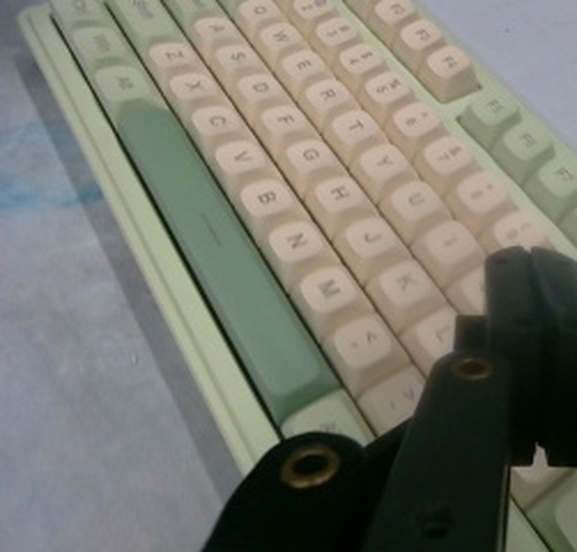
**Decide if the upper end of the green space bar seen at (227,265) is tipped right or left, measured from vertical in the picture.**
Left

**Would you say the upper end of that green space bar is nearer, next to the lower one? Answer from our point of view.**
No

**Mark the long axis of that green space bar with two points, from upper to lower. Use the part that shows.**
(134,100) and (308,407)

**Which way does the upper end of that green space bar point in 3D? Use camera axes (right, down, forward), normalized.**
(-0.42, -0.73, 0.54)

